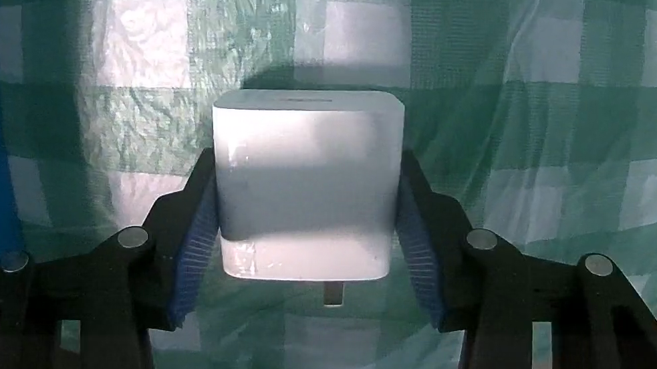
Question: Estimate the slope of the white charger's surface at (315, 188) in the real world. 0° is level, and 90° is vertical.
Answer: 2 degrees

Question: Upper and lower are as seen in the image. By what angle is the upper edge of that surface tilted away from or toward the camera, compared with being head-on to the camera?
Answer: toward by 21 degrees

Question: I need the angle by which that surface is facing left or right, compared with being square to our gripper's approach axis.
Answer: left by 1 degree

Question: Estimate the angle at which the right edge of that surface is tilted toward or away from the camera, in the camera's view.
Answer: away by 1 degree

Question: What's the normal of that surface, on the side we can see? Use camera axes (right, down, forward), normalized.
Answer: [0.04, 0.35, -0.93]

